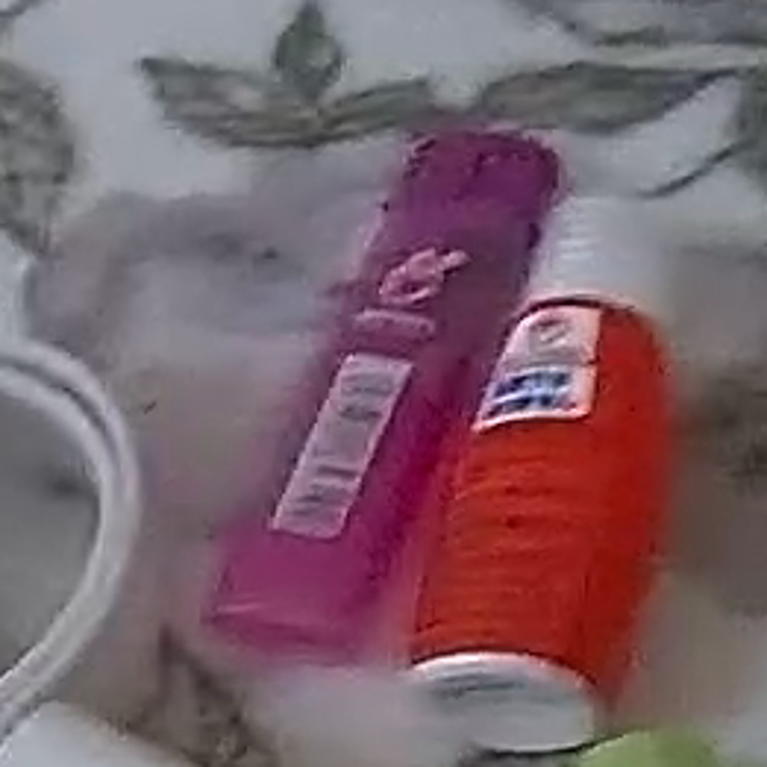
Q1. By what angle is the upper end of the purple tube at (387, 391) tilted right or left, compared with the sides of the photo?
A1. 22° right

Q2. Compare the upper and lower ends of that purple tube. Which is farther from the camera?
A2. the upper end

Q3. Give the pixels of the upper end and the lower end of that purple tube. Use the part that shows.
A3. (498, 124) and (282, 663)

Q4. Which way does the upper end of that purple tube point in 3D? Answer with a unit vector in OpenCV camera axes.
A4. x=0.31, y=-0.80, z=0.52

